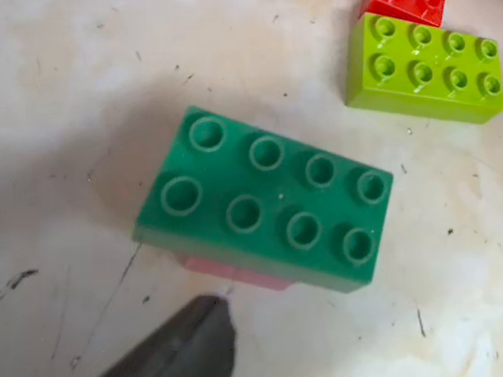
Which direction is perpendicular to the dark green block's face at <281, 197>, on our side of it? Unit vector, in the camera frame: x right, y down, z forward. (0.19, -0.28, -0.94)
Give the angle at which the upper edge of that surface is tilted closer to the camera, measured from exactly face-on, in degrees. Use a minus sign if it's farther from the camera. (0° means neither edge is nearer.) -16
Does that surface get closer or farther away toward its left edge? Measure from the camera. closer
